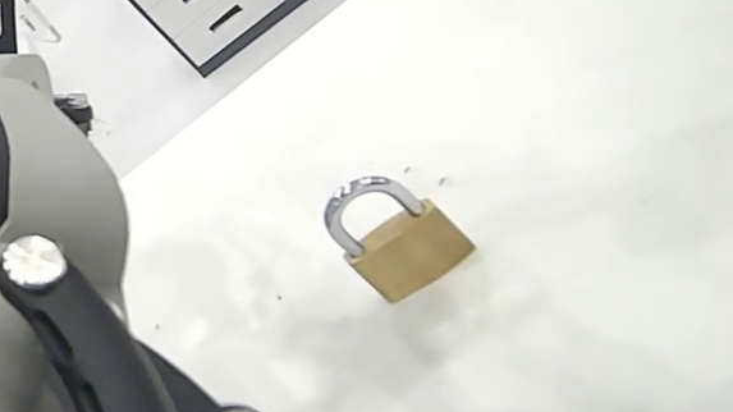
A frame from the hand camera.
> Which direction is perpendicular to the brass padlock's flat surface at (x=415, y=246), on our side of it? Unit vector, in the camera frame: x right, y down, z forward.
(0.31, 0.43, -0.85)
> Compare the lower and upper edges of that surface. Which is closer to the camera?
The upper edge.
